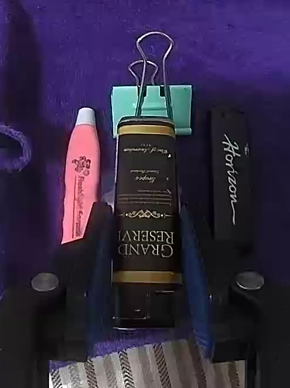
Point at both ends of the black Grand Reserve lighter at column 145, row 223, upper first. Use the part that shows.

column 141, row 117 and column 150, row 328

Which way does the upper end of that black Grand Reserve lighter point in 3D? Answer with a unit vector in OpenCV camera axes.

(-0.04, -0.93, 0.36)

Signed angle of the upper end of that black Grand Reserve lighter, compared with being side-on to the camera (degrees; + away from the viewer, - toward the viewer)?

18

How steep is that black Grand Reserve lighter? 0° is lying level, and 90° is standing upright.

2 deg.

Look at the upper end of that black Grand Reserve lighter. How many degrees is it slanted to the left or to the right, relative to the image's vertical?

2 deg to the left.

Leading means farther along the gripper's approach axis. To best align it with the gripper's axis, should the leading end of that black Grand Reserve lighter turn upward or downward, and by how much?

Turn it 42 deg downward.

